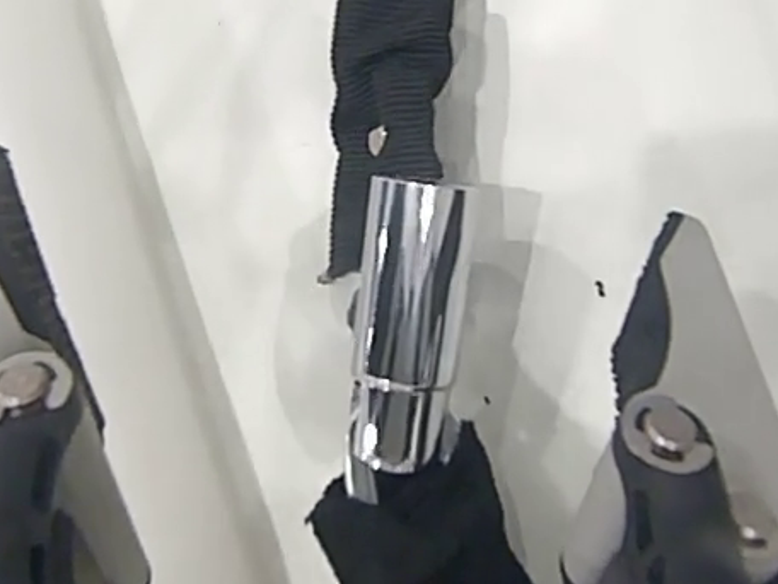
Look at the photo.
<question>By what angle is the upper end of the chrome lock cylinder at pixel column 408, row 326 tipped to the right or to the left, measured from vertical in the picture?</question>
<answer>8 degrees right</answer>
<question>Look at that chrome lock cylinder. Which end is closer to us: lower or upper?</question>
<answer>upper</answer>
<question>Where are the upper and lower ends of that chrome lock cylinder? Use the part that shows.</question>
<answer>column 429, row 179 and column 386, row 477</answer>
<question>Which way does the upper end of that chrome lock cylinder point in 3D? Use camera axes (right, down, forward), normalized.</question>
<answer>[0.14, -0.97, -0.18]</answer>
